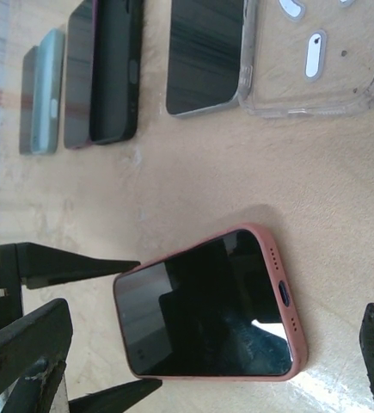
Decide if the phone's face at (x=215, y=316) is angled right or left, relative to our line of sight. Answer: left
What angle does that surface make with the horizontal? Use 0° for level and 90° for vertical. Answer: 2°
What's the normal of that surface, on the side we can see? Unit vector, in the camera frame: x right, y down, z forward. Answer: x=-0.78, y=-0.01, z=-0.62
